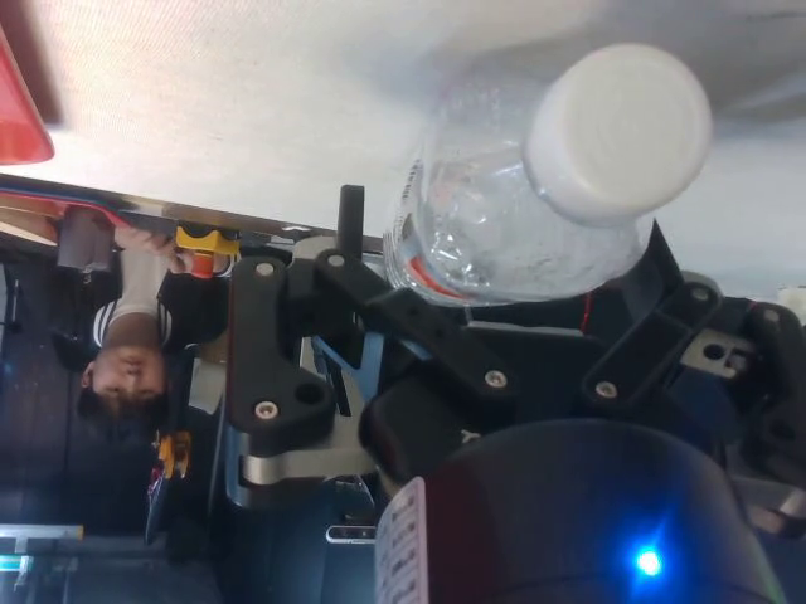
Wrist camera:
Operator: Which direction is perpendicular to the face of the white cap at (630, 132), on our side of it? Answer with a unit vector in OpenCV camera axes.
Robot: [-0.01, 0.11, -0.99]
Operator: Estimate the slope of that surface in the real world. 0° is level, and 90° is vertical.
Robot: 82°.
